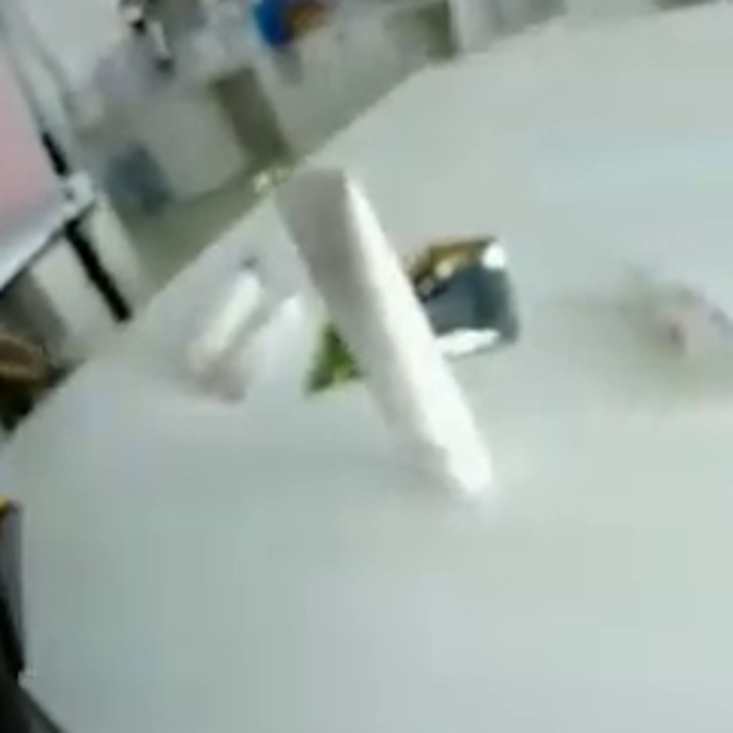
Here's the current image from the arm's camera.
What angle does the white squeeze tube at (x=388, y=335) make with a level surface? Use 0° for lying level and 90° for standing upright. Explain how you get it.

Ends: lower (x=480, y=495); upper (x=300, y=172)
Axis, upper to lower (right, down, forward): (0.43, 0.73, 0.52)
Up: (-0.40, -0.74, -0.55)
Result: 87 degrees

